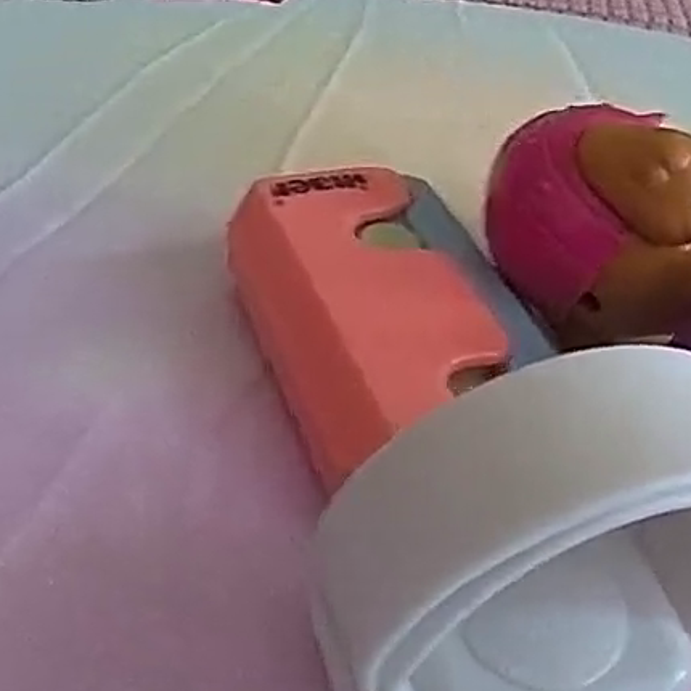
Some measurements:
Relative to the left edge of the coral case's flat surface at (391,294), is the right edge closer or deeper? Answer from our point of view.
Deeper.

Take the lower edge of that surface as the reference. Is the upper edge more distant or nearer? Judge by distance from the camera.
More distant.

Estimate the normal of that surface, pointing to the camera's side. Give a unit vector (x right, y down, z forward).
x=0.09, y=-0.75, z=-0.66

